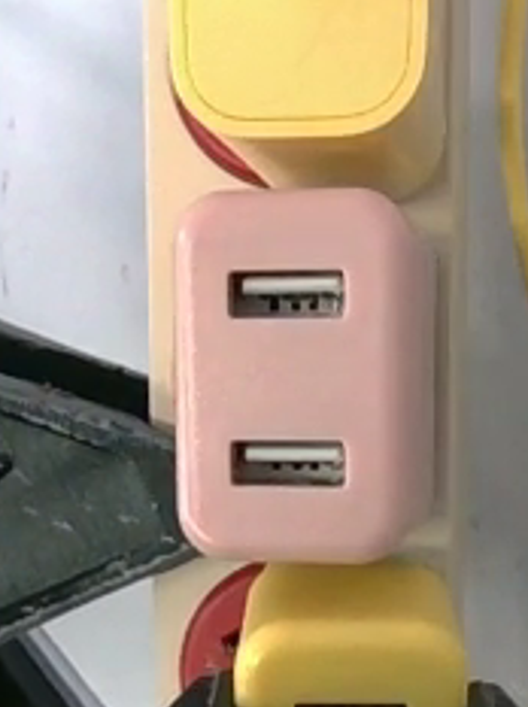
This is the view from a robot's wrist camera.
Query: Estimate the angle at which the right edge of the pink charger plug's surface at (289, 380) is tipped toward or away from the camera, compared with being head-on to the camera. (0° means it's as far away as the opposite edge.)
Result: 9° toward the camera
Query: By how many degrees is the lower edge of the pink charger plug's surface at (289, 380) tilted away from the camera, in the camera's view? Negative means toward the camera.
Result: -1
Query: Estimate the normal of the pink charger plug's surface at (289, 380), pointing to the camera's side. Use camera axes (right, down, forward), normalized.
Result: x=-0.17, y=-0.05, z=-0.98
